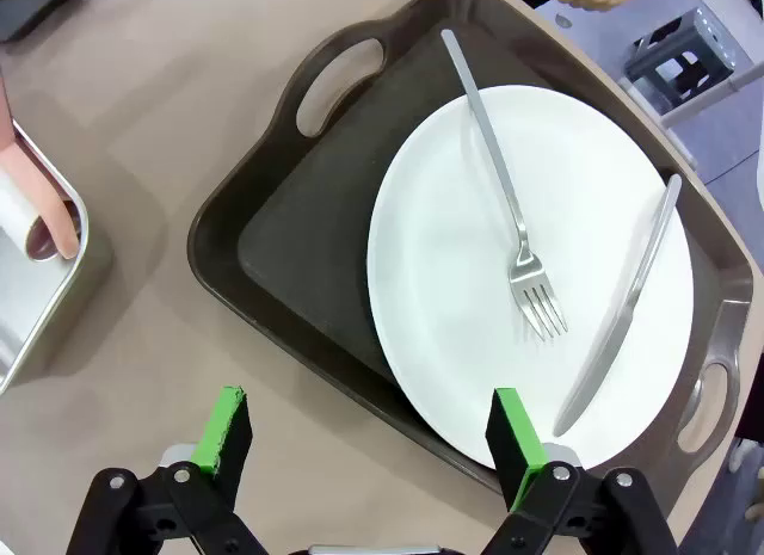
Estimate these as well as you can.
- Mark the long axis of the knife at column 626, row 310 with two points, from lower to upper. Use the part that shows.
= column 559, row 438 and column 677, row 175
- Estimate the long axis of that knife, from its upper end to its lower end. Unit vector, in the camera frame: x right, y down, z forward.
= (-0.55, 0.82, -0.15)
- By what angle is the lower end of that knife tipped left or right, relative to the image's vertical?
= 24 degrees left
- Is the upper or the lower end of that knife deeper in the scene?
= upper
